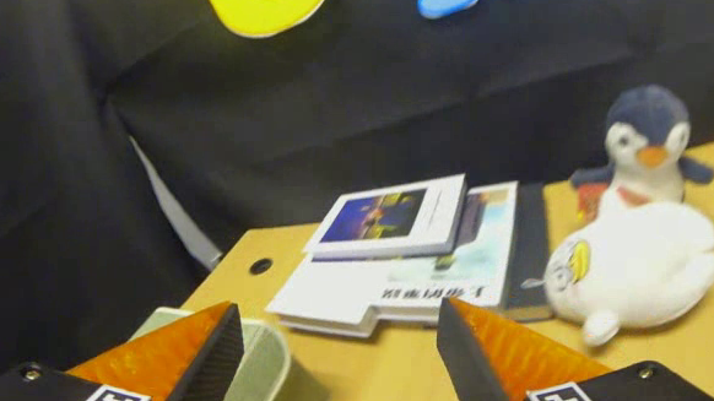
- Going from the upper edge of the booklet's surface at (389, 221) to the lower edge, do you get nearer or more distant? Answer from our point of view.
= nearer
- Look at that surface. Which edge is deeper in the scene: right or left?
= the left edge
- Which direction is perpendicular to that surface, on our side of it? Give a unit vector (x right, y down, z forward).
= (-0.44, -0.74, -0.51)
